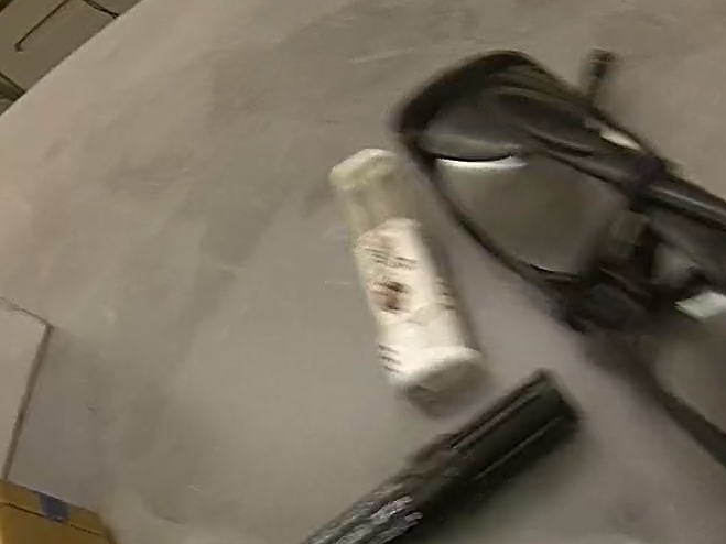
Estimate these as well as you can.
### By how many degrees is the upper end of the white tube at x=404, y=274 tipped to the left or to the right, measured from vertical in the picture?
To the left by 19 deg

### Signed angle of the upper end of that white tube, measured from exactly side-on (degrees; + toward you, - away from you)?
-44

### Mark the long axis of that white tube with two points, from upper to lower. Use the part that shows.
x=359, y=151 and x=446, y=399

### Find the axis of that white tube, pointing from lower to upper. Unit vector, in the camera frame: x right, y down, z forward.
(-0.20, -0.70, 0.69)

